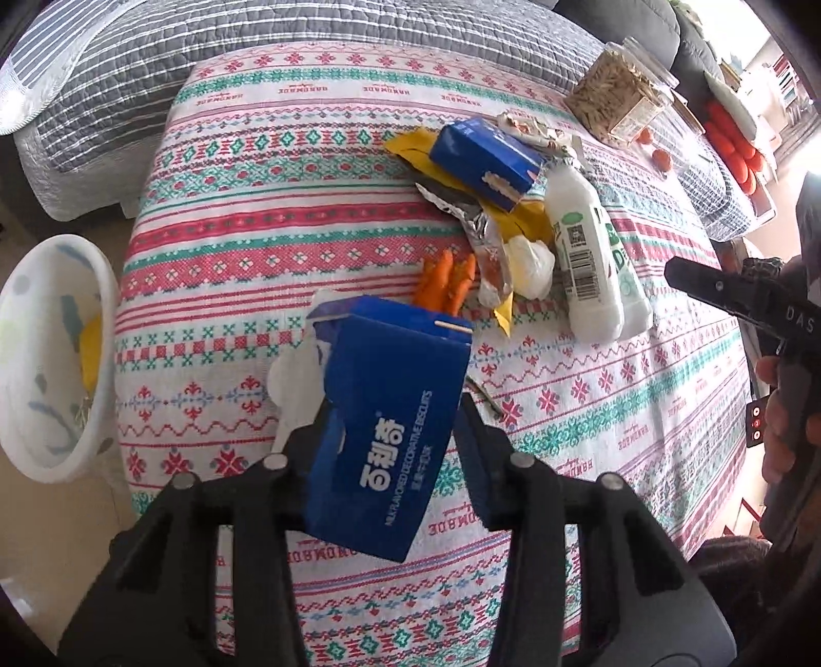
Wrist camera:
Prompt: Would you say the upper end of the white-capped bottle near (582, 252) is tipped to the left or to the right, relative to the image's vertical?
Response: left

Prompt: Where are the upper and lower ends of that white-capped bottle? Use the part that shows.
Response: (557, 162) and (597, 344)

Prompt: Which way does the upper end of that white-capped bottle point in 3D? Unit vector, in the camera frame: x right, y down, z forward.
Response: x=-0.15, y=-0.99, z=-0.03

